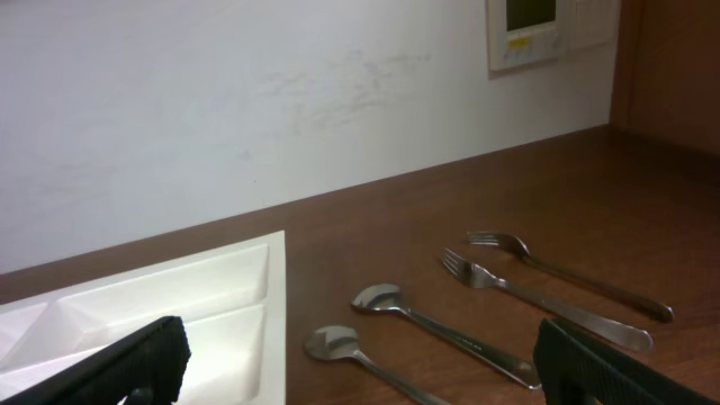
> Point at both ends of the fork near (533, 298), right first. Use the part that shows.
(653, 345) and (441, 261)
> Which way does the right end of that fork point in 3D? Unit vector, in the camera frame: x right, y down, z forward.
x=0.67, y=0.22, z=-0.71
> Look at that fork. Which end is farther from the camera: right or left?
the left end
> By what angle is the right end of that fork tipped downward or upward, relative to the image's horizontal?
22 deg downward
